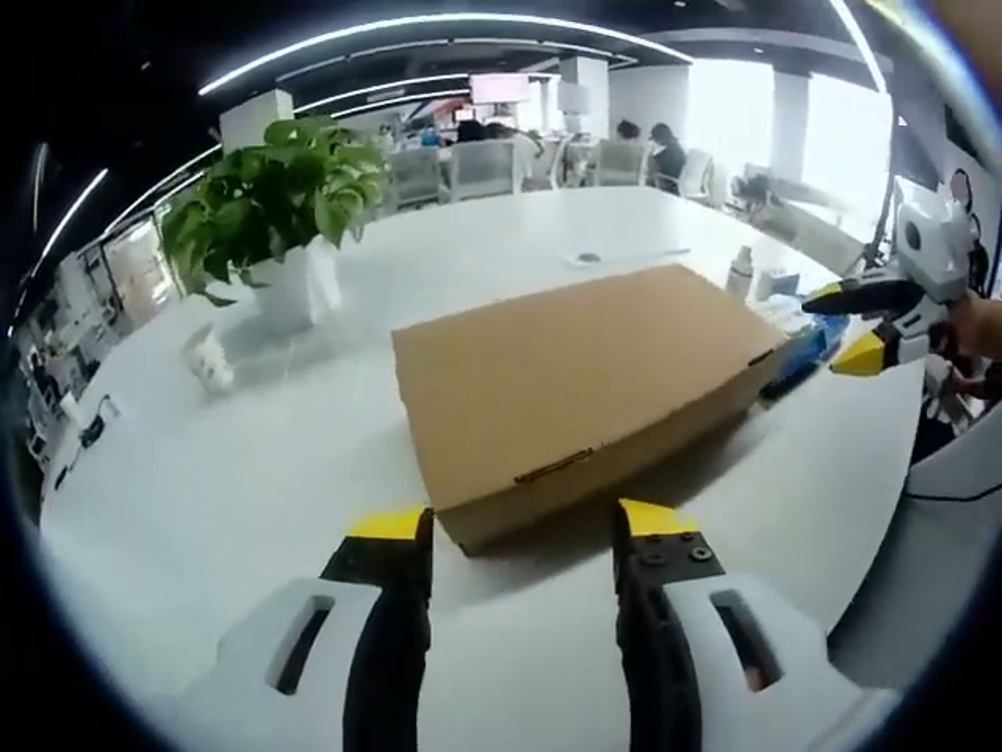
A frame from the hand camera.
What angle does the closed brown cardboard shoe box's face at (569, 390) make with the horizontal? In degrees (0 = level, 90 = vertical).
1°
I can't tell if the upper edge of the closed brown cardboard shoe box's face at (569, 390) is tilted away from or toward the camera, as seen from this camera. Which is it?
away
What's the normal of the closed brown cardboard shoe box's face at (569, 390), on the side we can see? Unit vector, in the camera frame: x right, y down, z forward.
x=-0.08, y=-0.72, z=-0.69
